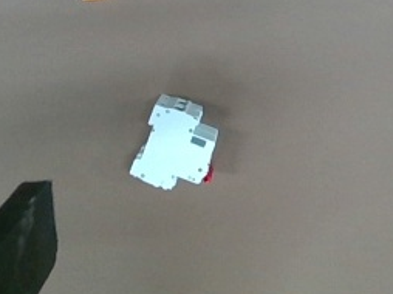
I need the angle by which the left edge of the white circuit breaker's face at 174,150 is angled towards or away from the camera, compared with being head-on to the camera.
away by 9°
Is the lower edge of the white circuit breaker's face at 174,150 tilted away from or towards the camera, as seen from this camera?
away
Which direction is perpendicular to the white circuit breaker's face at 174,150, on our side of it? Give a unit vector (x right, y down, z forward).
[-0.11, 0.35, -0.93]
